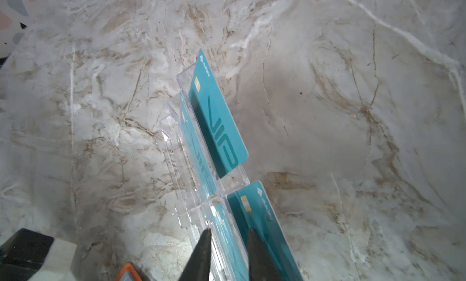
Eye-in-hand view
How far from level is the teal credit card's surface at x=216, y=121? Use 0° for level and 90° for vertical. 52°
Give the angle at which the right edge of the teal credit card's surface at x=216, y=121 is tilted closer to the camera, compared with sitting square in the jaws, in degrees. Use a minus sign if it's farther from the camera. 57
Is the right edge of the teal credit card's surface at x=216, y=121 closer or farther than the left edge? Closer
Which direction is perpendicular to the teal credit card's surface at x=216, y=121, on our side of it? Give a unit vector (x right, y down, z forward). [-0.83, 0.21, -0.52]
